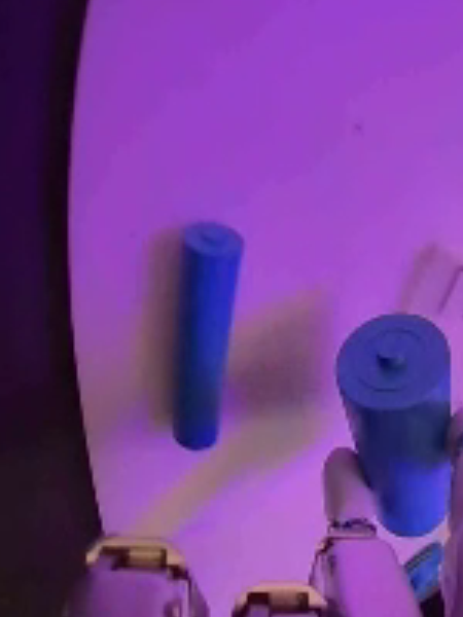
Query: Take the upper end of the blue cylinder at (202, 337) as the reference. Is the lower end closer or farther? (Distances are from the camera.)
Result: farther
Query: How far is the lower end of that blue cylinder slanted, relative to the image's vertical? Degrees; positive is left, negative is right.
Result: 6
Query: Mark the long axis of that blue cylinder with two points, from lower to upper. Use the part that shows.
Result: (194, 448) and (216, 223)
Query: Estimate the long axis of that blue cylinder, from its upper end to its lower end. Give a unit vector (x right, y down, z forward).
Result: x=-0.14, y=0.86, z=0.50
